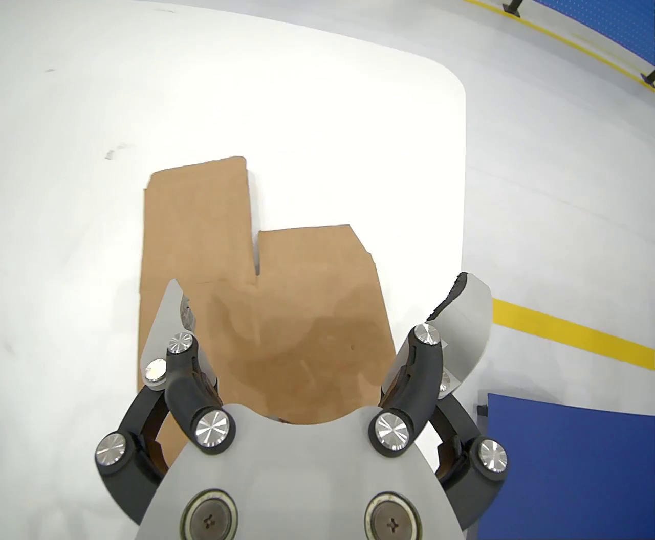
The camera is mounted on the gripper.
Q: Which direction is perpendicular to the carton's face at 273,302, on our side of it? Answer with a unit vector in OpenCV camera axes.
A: [0.12, -0.30, -0.95]
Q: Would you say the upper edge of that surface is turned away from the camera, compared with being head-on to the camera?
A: Yes
